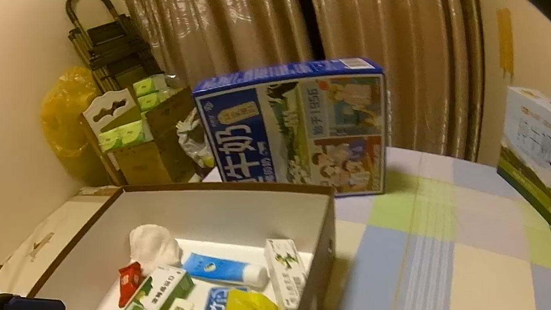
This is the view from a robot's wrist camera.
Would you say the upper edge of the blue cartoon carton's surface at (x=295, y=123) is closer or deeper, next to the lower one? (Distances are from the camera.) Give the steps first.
Normal (right, down, forward): [0.01, 0.46, -0.89]
Result: closer
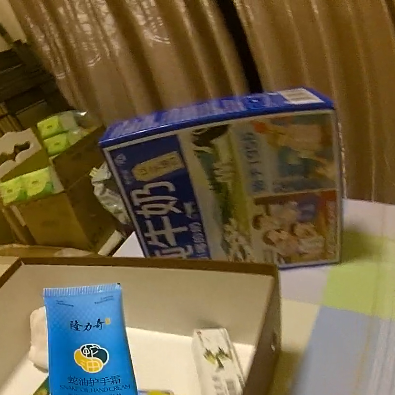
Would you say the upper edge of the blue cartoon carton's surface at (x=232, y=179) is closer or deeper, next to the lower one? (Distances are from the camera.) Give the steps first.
Normal (right, down, forward): [-0.01, 0.45, -0.89]
Result: closer
